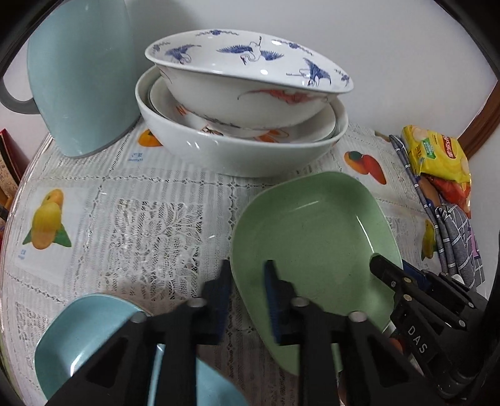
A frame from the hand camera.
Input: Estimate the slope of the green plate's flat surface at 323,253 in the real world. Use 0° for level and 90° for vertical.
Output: 7°
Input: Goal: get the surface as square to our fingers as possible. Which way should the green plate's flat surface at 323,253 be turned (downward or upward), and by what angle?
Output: turn it 34° down
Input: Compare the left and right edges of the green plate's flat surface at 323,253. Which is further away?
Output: right
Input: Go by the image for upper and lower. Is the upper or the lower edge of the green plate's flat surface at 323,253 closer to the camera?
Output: lower
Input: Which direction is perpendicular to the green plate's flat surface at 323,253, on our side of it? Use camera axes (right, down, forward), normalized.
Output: (0.17, -0.38, -0.91)
